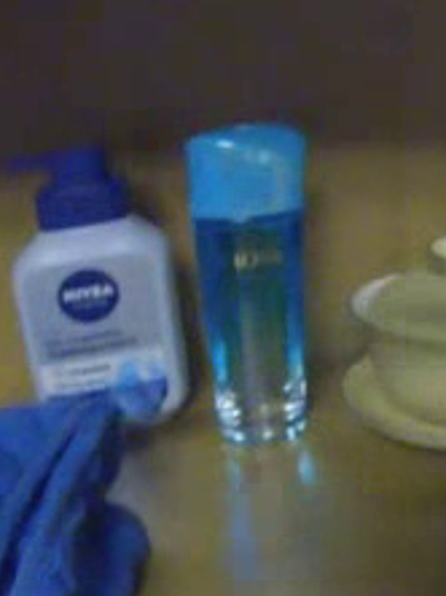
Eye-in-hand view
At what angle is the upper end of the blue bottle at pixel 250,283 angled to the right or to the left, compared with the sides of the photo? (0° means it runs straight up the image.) 3° left
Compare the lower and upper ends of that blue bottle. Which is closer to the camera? Upper
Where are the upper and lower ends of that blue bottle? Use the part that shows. 245,124 and 263,443
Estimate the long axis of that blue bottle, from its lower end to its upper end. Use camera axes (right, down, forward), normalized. (-0.10, -0.90, -0.42)
